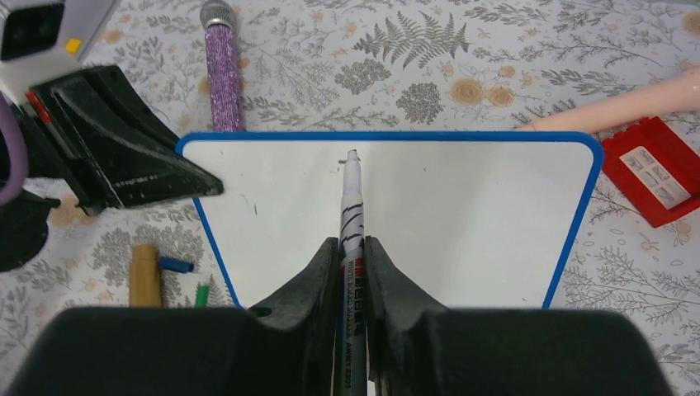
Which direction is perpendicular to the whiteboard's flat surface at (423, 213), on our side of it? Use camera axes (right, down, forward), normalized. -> x=-0.16, y=0.52, z=-0.84
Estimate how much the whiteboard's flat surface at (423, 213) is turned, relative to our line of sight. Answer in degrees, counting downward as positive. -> 34
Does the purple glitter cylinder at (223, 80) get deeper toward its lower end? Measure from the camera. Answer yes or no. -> No
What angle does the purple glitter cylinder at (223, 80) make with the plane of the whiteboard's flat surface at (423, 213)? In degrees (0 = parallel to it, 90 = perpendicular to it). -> 45°
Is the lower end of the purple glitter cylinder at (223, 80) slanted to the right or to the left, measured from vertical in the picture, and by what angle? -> Right by 5°
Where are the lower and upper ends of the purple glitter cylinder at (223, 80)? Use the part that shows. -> (228, 131) and (218, 24)
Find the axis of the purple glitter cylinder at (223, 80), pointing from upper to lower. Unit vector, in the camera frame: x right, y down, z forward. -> x=0.19, y=0.93, z=-0.31
